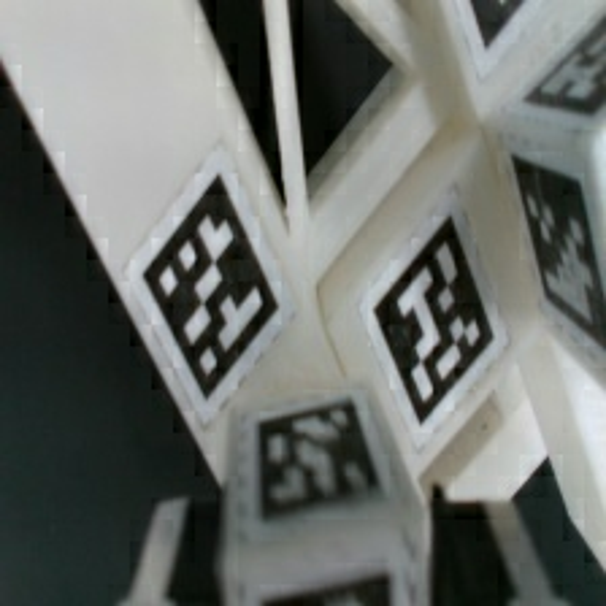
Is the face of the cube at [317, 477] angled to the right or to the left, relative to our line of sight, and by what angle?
7 deg left.
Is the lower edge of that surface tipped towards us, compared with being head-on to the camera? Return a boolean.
True
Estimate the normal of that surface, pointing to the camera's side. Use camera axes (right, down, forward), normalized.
[-0.08, -0.94, -0.34]
